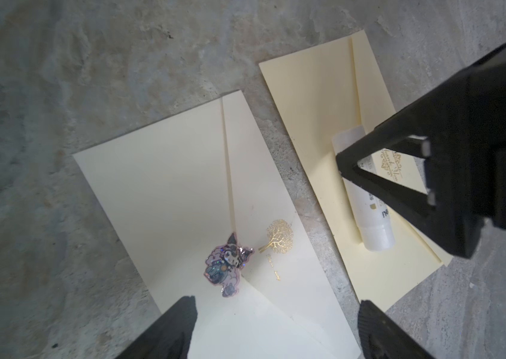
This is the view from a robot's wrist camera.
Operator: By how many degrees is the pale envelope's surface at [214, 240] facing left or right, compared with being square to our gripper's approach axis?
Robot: 17° right
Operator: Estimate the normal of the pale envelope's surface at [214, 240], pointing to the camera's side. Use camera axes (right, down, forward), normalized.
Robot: [0.16, -0.07, -0.98]
